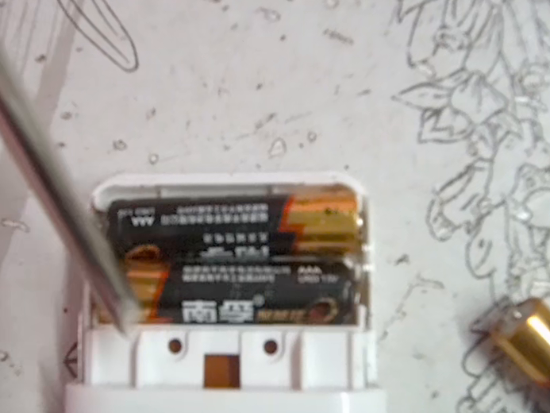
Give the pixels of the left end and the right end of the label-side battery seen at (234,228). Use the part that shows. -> (106,234) and (363,221)
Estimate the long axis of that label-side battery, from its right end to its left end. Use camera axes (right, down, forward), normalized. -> [-1.00, 0.05, 0.01]
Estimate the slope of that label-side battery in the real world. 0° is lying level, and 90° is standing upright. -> 2°
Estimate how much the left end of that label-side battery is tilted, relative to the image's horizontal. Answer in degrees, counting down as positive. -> 3
